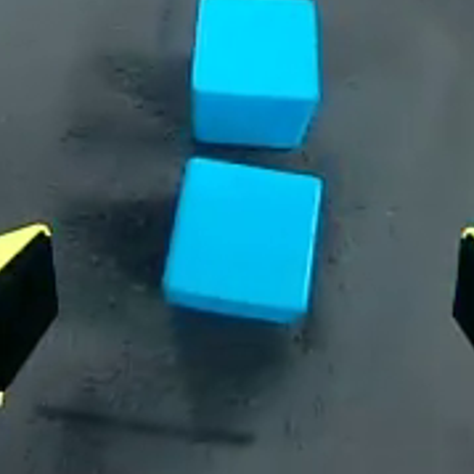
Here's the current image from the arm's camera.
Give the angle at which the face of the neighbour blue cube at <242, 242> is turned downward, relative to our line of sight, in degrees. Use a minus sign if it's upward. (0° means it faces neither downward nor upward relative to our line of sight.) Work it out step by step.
Normal (right, down, forward): x=0.06, y=-0.22, z=-0.97
Result: -12
